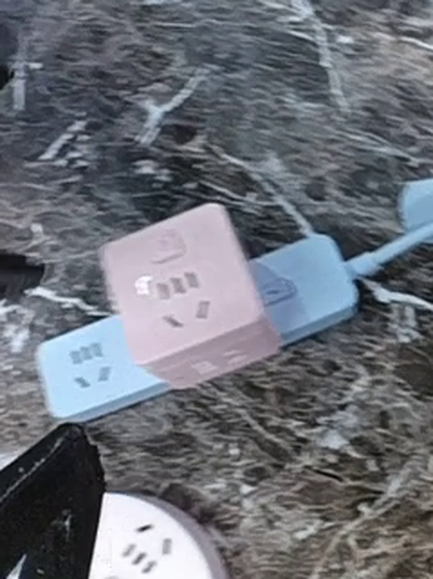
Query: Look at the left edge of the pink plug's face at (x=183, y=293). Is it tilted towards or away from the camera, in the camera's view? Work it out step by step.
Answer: Normal (right, down, forward): (-0.22, -0.32, -0.92)
Result: Away
